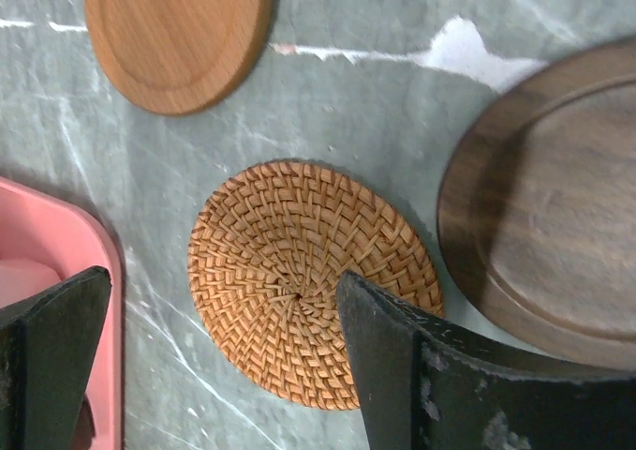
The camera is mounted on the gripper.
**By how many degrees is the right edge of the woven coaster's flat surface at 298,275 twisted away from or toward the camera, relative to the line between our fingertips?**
Toward the camera by 31°

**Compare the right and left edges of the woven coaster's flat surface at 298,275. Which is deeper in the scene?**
The left edge

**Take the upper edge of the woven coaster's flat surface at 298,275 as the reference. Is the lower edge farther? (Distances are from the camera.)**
Yes

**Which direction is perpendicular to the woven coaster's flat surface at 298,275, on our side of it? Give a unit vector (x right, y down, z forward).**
(-0.34, 0.22, -0.91)

